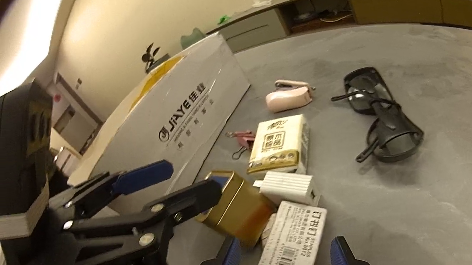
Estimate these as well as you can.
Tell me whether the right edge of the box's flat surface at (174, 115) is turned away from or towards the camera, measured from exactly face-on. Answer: Away.
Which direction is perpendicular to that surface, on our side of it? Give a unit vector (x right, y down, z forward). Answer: (0.74, -0.06, -0.67)
